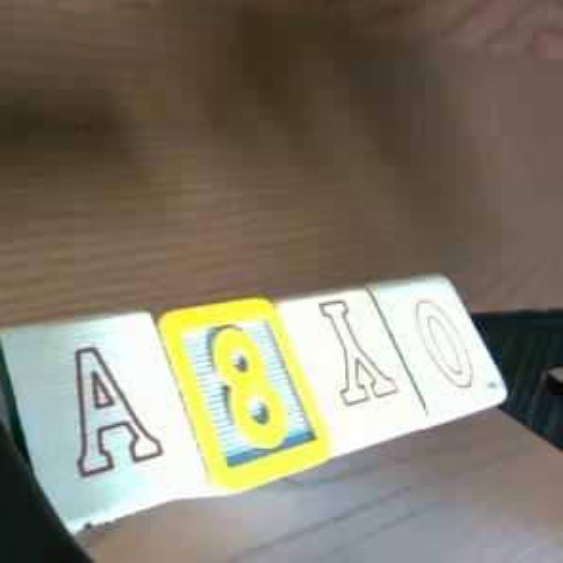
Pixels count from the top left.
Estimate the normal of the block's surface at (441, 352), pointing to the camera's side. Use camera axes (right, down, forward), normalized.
[0.73, -0.25, -0.64]

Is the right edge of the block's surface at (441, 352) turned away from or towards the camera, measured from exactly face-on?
Away.

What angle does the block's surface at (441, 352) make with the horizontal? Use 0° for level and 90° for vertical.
22°.

